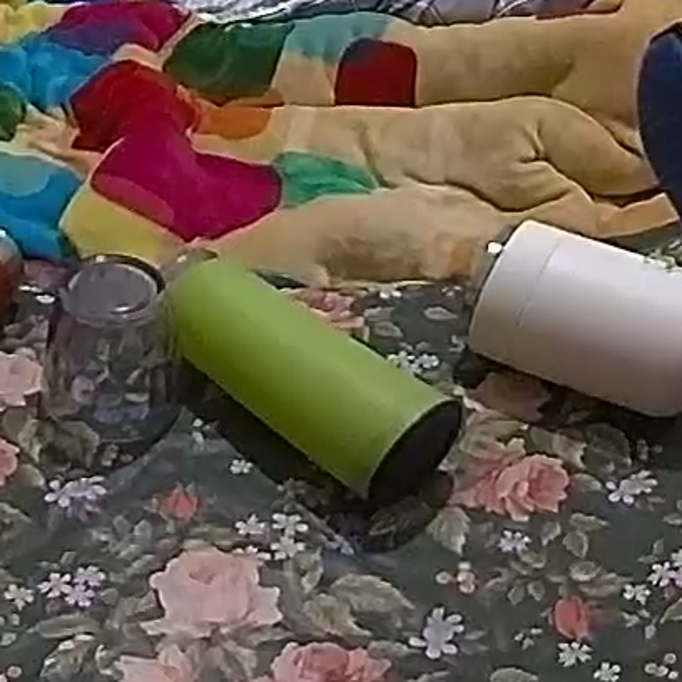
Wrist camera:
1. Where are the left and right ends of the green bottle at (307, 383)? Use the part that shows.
(172, 277) and (447, 480)
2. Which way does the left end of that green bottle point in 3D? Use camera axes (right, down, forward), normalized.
(-0.71, -0.53, 0.46)
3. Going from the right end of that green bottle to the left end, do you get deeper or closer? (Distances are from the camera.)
Deeper
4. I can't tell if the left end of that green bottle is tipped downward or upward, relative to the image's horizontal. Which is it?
Up
